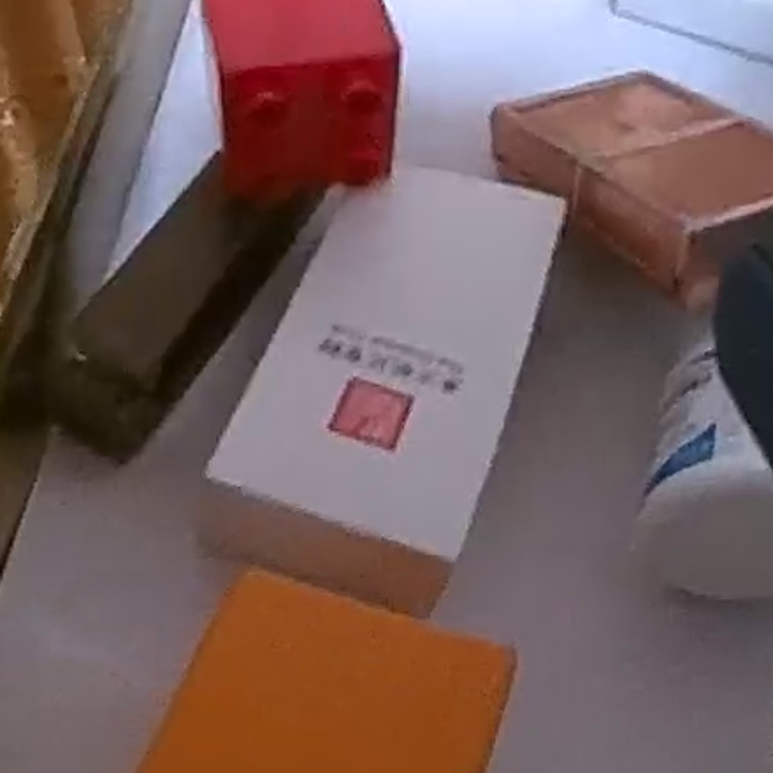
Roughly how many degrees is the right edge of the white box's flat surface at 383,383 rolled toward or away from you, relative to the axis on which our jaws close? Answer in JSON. {"direction": "away", "degrees": 2}
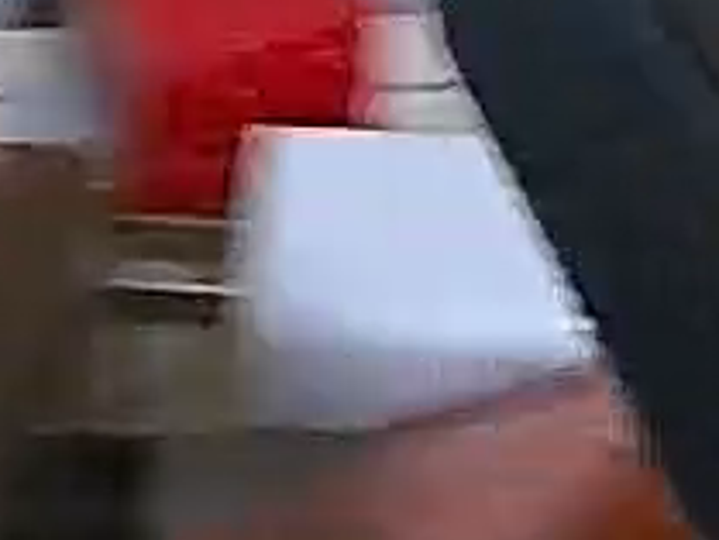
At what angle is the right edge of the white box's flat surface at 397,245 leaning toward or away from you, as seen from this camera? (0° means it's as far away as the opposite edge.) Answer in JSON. {"direction": "away", "degrees": 7}
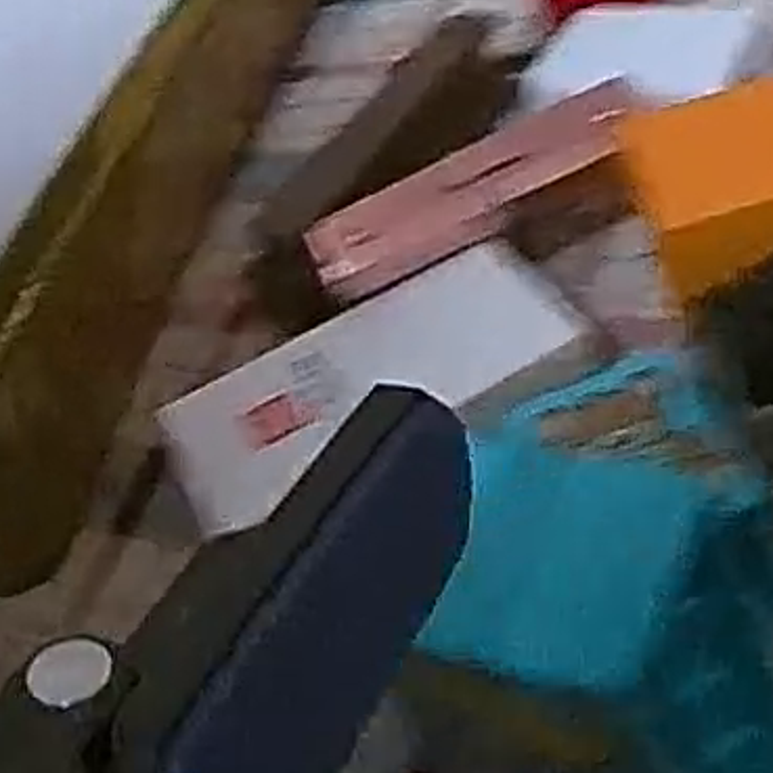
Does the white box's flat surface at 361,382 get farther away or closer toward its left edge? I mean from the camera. Farther away.
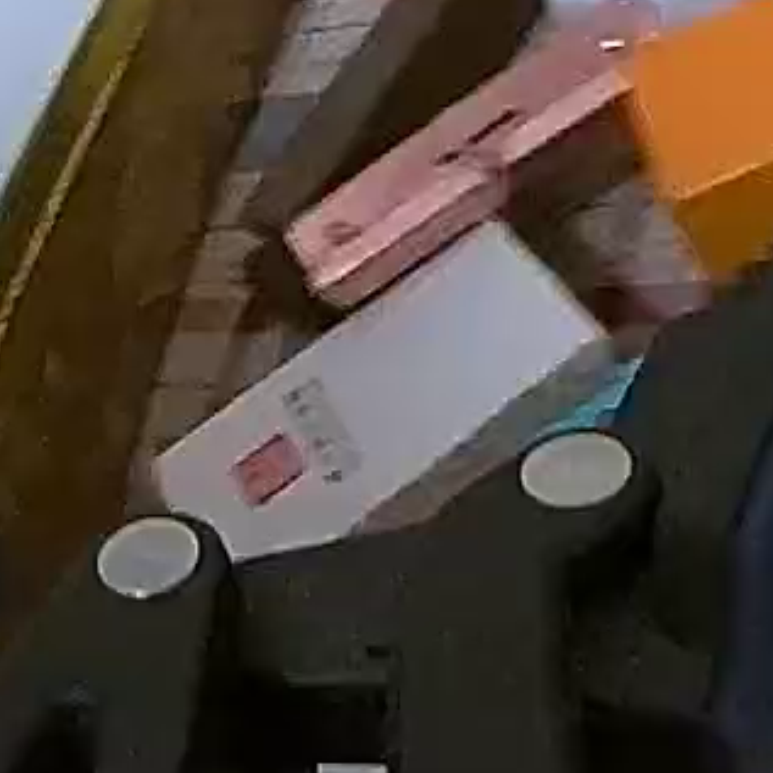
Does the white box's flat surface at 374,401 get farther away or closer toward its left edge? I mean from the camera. Farther away.
